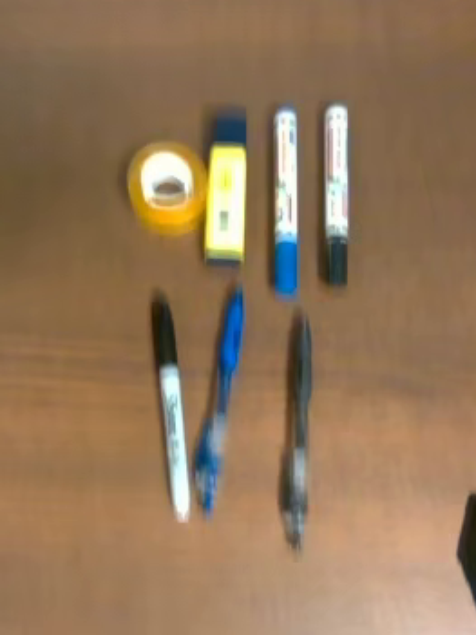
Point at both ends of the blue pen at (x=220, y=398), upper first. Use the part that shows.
(x=240, y=287) and (x=200, y=515)
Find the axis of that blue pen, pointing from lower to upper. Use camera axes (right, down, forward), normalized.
[0.17, -0.95, 0.25]
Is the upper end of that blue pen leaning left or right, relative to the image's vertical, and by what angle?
10 degrees right
